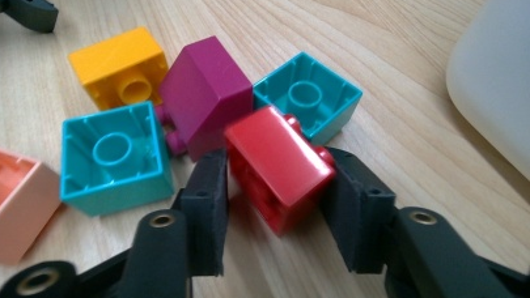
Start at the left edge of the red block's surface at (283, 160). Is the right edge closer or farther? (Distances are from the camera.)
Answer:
farther
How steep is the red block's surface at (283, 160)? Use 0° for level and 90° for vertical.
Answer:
3 degrees
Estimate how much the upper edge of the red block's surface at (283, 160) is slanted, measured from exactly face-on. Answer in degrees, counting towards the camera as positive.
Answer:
-27
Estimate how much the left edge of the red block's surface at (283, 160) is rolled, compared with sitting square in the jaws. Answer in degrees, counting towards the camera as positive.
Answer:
1
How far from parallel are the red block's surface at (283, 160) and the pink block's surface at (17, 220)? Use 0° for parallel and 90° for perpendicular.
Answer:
87 degrees
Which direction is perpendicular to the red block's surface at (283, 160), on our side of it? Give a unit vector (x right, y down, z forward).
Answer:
x=0.07, y=-0.48, z=-0.88
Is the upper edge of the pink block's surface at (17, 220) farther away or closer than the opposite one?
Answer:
closer
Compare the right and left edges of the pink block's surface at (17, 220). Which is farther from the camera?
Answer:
right
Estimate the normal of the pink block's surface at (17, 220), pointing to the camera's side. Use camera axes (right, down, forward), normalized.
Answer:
x=0.92, y=0.36, z=-0.18
